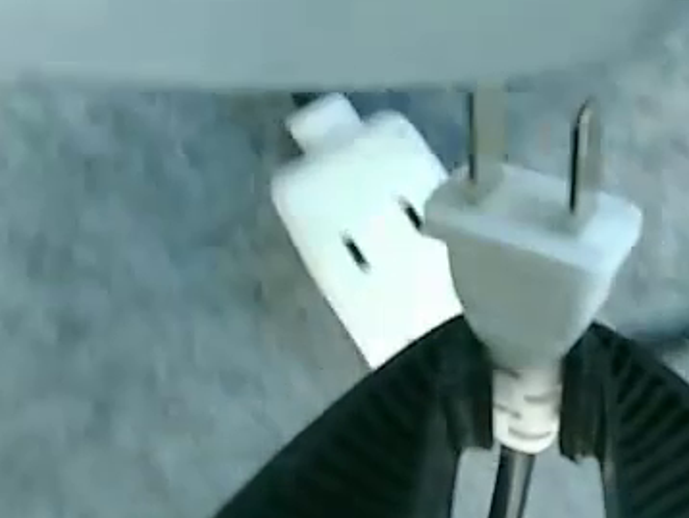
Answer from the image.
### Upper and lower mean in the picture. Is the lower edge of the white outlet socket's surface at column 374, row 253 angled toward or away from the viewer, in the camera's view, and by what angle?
Away by 5°

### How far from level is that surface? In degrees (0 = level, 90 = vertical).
1°

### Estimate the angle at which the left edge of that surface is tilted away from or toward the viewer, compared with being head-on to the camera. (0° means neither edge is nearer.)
Away by 6°

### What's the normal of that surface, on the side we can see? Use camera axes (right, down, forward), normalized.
[-0.14, 0.10, -0.99]

